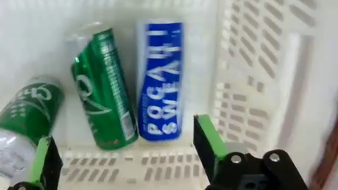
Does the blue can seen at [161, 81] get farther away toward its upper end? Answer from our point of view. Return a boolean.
False

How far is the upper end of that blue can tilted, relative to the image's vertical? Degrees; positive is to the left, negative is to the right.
-1

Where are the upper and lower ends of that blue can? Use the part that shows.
[161, 21] and [159, 141]

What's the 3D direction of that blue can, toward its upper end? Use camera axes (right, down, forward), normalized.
[0.03, -0.95, -0.32]

